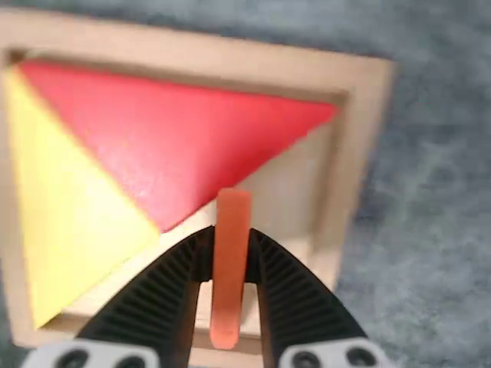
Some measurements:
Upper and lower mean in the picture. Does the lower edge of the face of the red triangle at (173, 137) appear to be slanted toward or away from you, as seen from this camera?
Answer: away
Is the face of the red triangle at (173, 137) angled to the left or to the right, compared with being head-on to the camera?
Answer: left
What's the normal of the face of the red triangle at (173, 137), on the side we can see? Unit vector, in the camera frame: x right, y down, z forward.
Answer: x=-0.08, y=0.30, z=-0.95
